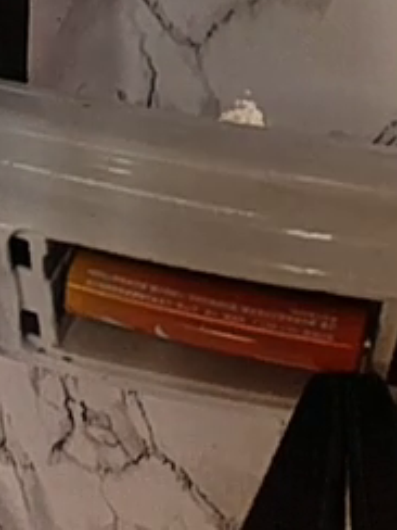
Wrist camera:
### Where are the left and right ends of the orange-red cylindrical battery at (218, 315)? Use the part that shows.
(67, 279) and (370, 342)

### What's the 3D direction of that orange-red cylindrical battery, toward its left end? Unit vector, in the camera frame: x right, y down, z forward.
x=-0.96, y=-0.19, z=0.20

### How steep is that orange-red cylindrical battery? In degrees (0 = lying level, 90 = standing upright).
18°

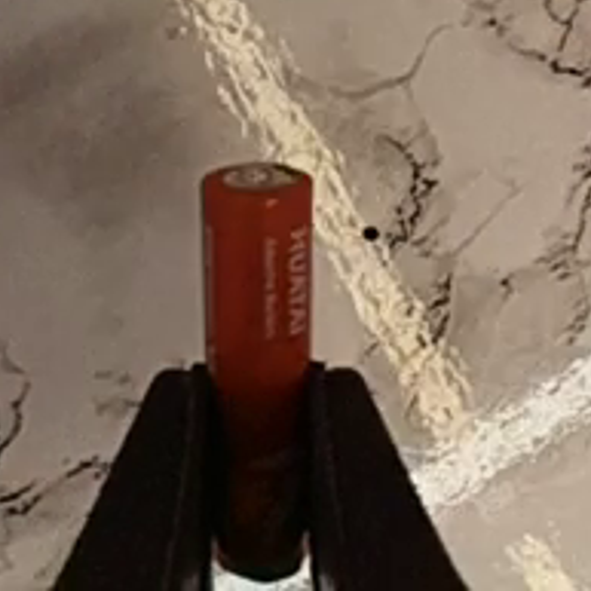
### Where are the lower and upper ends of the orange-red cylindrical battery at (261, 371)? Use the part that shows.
(262, 580) and (259, 163)

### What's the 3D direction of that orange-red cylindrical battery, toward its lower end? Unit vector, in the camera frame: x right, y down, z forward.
x=0.00, y=0.94, z=0.35

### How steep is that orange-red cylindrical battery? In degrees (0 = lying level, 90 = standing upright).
9°

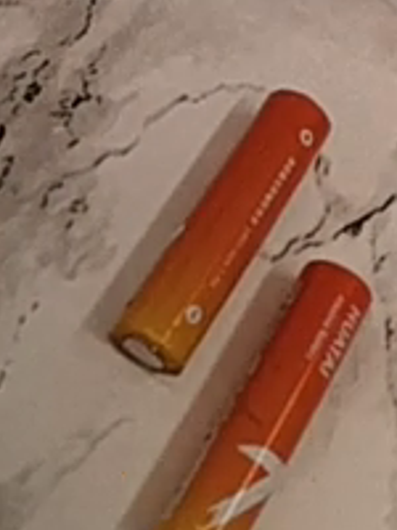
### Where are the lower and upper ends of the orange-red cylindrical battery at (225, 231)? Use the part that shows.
(139, 363) and (310, 99)

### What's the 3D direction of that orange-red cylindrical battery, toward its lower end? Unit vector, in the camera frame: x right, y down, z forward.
x=-0.49, y=0.75, z=-0.43

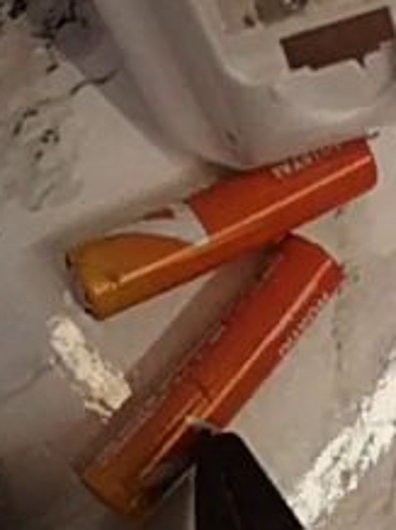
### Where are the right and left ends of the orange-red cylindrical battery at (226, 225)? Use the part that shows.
(371, 154) and (78, 290)

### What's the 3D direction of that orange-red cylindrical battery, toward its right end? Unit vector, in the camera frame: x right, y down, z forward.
x=0.89, y=-0.41, z=0.20

